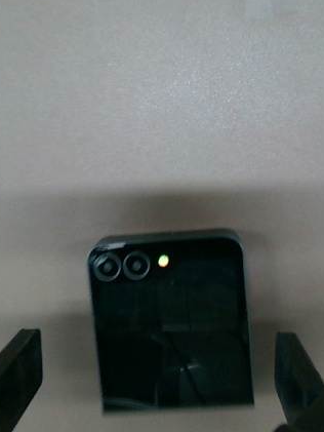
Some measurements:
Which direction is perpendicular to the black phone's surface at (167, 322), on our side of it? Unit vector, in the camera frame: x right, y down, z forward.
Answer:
x=-0.11, y=0.16, z=-0.98
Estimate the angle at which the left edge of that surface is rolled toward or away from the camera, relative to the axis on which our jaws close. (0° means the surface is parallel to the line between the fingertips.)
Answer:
Away from the camera by 3 deg.
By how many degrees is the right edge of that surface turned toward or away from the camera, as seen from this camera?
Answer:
Toward the camera by 6 deg.
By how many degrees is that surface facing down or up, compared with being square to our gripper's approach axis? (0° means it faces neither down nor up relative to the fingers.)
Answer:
Down by 1 deg.
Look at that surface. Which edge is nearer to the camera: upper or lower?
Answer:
The upper edge.
